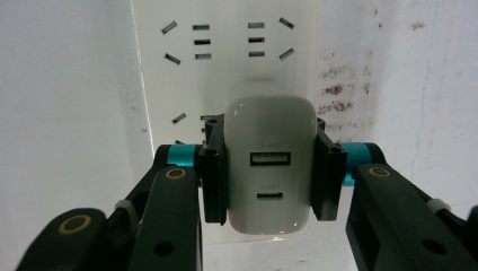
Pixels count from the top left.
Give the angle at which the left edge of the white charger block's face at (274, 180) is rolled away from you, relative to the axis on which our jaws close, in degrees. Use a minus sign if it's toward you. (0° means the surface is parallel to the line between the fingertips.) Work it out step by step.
Normal (right, down, forward): (0.04, 0.23, -0.97)
Line between the fingertips: (1.00, 0.01, 0.01)
Result: -2

